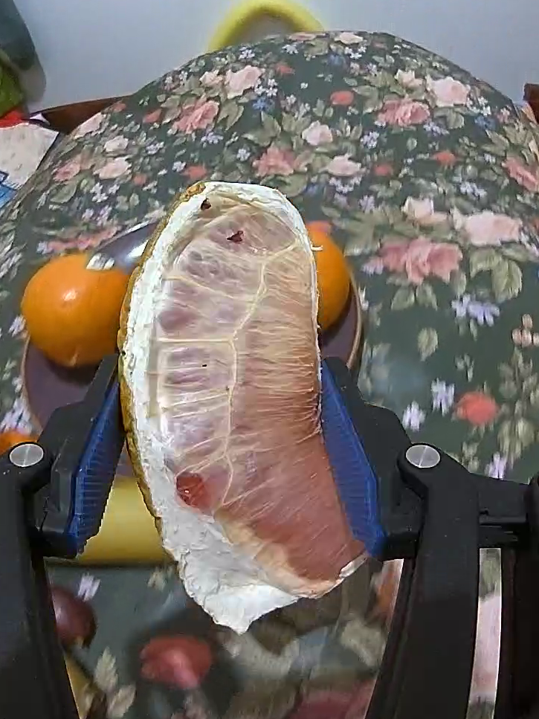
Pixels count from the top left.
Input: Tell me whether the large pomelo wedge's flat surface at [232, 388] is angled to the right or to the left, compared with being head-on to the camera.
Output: right
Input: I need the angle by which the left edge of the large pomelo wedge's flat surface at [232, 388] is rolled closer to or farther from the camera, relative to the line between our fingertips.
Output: 17 degrees closer
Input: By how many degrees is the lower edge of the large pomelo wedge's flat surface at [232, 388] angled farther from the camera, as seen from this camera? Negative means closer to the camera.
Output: -3
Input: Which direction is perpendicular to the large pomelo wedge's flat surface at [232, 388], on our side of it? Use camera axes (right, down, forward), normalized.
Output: (0.40, -0.11, -0.91)
